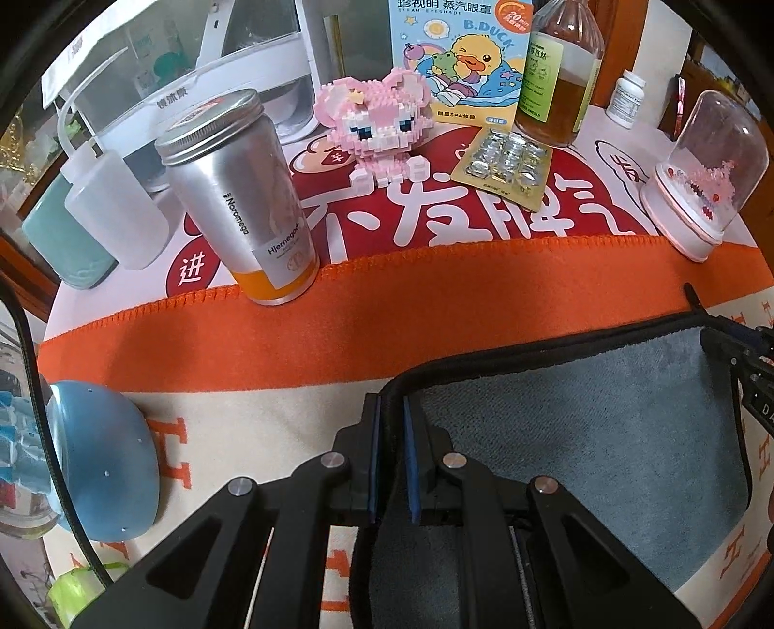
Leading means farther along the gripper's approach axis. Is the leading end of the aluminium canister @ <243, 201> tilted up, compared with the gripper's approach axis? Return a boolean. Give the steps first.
Ends: lower <292, 300>; upper <203, 102>
Axis, upper to lower (right, down, forward): [0.07, 0.56, 0.82]
Fingers: [-0.02, -0.22, 0.98]
Result: False
